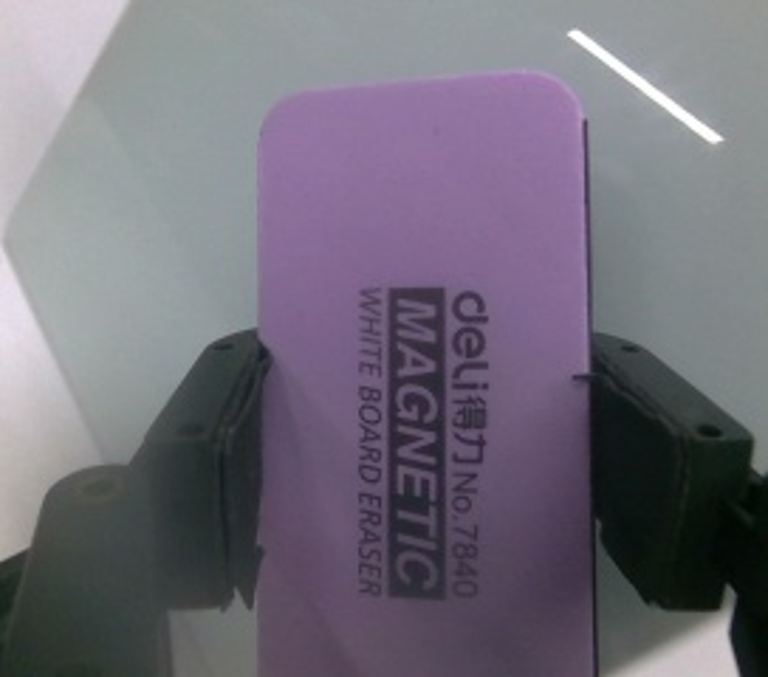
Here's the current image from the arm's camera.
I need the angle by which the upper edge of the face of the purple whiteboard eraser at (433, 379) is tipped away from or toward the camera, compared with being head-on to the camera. away by 2 degrees
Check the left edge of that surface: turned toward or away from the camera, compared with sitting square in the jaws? away
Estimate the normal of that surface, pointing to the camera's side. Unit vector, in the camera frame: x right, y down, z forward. x=-0.11, y=-0.11, z=-0.99
